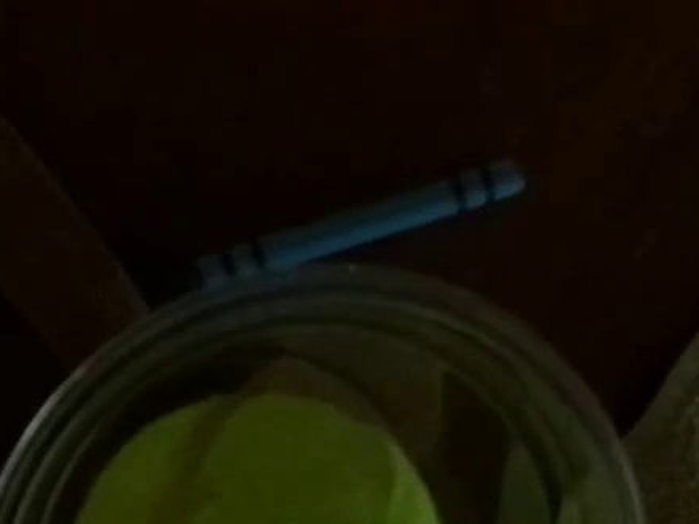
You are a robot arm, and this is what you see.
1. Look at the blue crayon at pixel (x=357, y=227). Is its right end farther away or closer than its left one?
farther away
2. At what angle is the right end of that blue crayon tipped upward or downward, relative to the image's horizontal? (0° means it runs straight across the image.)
upward by 17 degrees
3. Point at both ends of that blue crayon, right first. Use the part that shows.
(x=524, y=176) and (x=198, y=276)
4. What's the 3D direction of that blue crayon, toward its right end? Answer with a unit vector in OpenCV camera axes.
(0.93, -0.27, 0.25)
